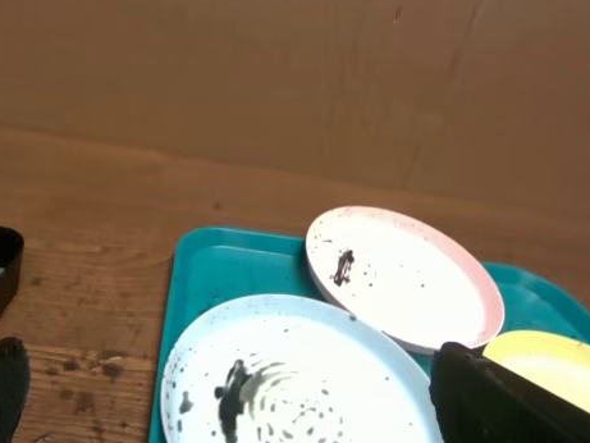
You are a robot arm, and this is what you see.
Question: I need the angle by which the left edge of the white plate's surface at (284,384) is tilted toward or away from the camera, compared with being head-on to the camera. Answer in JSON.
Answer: {"direction": "toward", "degrees": 18}

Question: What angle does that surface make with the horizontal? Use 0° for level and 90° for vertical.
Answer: 1 degree

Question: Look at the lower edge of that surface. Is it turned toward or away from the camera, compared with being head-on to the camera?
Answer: Toward

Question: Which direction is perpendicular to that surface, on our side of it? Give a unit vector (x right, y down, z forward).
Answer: [0.25, -0.83, -0.49]

